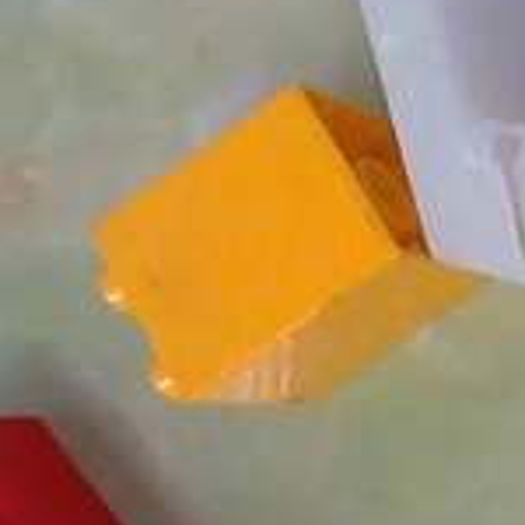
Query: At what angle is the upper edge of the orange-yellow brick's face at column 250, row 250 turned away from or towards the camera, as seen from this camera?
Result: 7° away from the camera
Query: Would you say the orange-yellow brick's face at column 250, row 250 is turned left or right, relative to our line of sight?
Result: left
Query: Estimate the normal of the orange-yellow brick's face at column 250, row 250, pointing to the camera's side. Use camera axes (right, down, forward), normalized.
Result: (-0.55, -0.10, -0.83)
